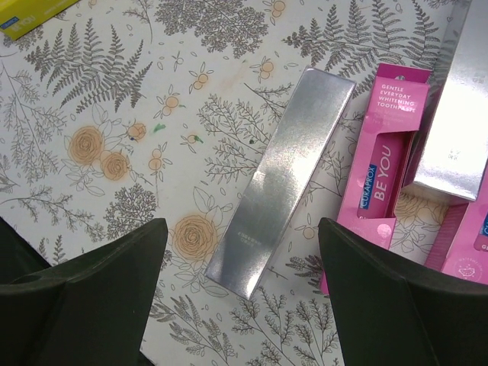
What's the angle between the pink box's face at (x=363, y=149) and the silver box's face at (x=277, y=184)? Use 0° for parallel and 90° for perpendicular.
1 degree.
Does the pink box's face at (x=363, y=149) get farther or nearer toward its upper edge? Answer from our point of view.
Farther.
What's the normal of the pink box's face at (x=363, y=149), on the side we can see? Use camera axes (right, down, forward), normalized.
(-0.23, -0.14, -0.96)
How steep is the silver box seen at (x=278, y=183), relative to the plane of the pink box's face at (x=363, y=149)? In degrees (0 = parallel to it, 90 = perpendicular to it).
0 degrees.
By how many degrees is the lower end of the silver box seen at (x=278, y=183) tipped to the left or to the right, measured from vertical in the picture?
Left by 26 degrees.
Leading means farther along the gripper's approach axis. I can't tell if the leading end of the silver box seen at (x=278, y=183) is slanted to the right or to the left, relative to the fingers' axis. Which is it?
Right.
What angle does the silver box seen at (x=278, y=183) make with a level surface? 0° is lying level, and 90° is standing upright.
0 degrees.
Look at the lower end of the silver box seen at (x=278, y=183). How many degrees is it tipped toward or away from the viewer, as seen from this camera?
Toward by 5 degrees.
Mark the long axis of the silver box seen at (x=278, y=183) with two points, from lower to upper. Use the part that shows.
(x=226, y=289) and (x=332, y=72)
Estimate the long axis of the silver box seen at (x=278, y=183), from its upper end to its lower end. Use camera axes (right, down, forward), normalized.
(-0.44, 0.90, -0.03)
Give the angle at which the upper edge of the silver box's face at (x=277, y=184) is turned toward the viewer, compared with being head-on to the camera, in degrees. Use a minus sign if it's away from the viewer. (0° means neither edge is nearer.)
-8
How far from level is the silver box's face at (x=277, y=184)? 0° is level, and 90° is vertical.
0 degrees.
